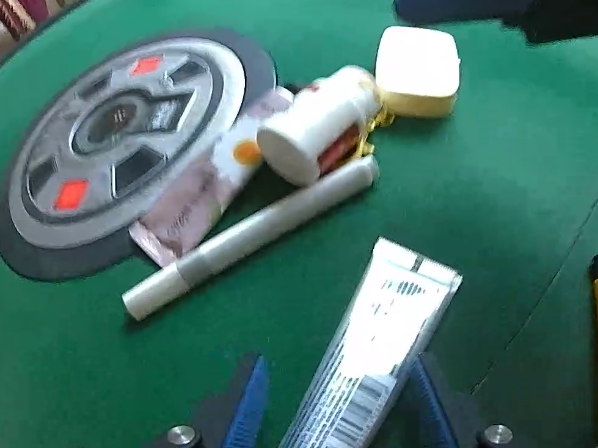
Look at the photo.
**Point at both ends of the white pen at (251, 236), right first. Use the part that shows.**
(379, 166) and (127, 311)

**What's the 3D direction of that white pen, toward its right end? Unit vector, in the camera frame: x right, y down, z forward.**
x=0.87, y=-0.48, z=0.12

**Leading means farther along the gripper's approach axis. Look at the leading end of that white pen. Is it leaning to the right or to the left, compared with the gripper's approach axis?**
right

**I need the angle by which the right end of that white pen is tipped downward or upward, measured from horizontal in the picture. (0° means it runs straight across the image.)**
30° up

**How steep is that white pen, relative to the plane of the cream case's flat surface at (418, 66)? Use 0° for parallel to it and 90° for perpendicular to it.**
2°

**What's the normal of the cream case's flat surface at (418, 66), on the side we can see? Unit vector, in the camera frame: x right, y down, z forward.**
x=-0.16, y=-0.46, z=-0.87

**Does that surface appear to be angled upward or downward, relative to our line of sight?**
up

